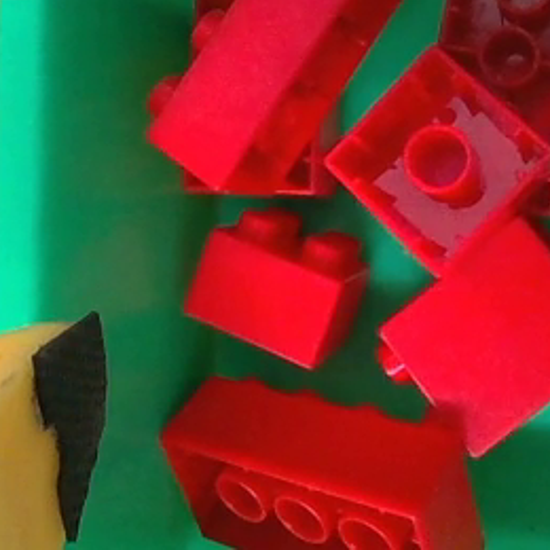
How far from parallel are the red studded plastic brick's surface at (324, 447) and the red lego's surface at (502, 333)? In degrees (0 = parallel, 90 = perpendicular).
61 deg
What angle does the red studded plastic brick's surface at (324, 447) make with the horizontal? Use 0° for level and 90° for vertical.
60 deg
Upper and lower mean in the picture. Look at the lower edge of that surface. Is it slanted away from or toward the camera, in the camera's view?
toward the camera
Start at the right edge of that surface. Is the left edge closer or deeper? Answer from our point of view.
deeper
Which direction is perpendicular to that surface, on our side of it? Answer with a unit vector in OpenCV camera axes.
(-0.24, -0.79, -0.56)
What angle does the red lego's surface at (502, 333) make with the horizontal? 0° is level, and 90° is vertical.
1 deg
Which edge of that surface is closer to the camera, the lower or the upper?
the upper edge
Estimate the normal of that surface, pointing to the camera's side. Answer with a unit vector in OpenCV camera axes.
(-0.34, 0.15, -0.93)
